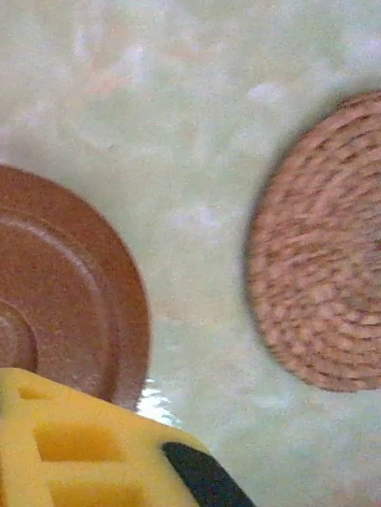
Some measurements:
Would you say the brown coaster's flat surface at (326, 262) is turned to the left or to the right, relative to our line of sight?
right
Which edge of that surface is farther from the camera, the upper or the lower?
lower
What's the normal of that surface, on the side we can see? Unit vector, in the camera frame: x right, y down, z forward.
x=0.59, y=0.23, z=-0.77
